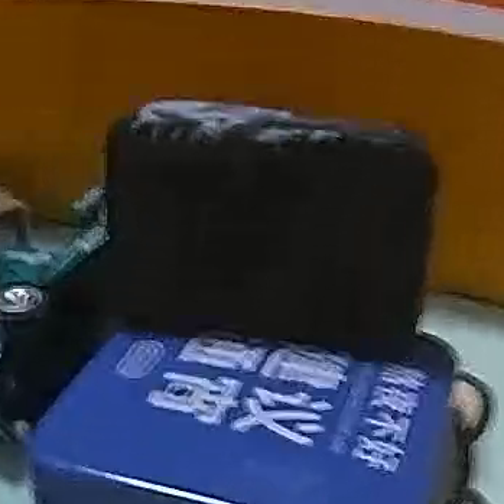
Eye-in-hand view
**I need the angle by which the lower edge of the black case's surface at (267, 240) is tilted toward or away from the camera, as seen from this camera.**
15° away

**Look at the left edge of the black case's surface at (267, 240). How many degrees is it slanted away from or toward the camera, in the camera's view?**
7° away

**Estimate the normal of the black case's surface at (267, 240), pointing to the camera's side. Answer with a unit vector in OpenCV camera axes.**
(-0.14, 0.26, -0.95)

